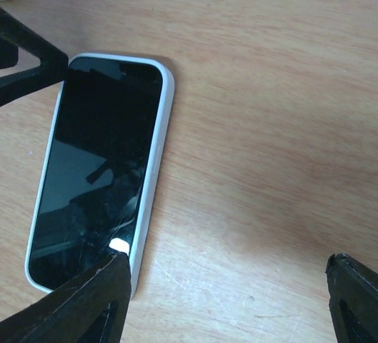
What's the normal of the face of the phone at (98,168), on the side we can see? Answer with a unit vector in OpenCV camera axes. (-0.36, -0.03, -0.93)
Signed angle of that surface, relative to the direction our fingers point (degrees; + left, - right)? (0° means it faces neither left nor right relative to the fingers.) 15
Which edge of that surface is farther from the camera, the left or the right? left
